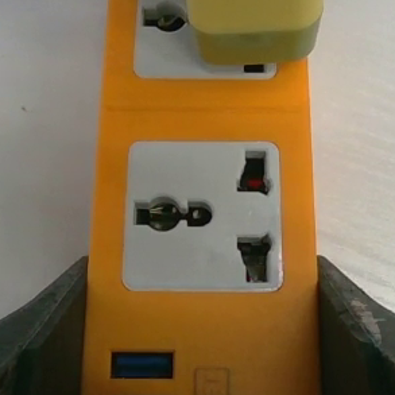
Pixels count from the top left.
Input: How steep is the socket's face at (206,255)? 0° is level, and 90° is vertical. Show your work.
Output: Normal (right, down, forward): [-0.03, -0.31, -0.95]
Up: [-0.03, -0.33, -0.94]
Result: 1 deg.
